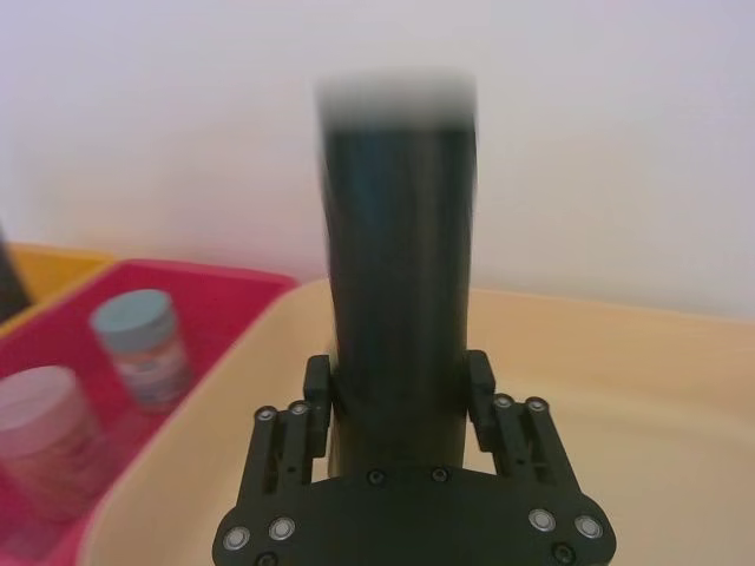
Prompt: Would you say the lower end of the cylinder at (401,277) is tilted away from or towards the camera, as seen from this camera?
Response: Away

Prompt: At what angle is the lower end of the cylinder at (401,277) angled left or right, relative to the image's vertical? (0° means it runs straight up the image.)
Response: Left by 1°

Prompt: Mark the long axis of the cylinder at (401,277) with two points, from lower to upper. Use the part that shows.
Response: (399,476) and (404,77)

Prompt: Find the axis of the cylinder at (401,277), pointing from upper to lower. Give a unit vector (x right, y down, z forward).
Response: [0.01, 0.91, 0.41]

